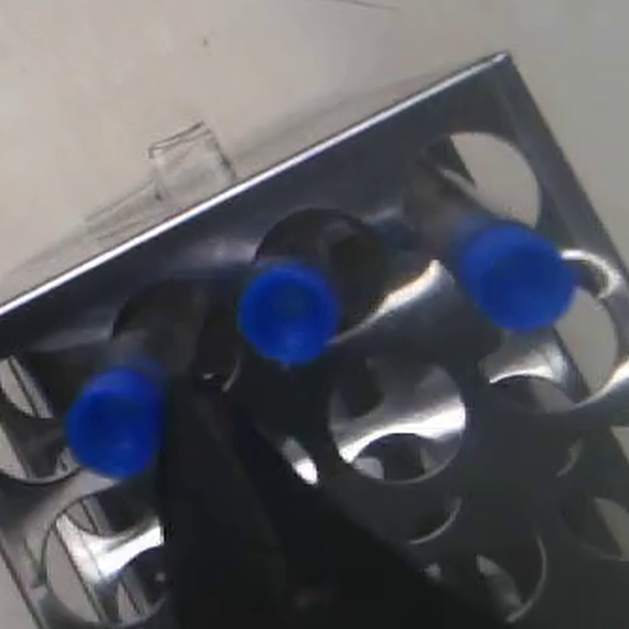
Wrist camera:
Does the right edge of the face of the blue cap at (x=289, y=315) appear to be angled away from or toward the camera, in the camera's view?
away from the camera
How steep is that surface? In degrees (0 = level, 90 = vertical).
3 degrees
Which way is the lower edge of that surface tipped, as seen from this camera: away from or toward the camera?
away from the camera
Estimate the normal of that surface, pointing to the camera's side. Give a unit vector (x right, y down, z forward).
x=0.26, y=0.14, z=-0.96
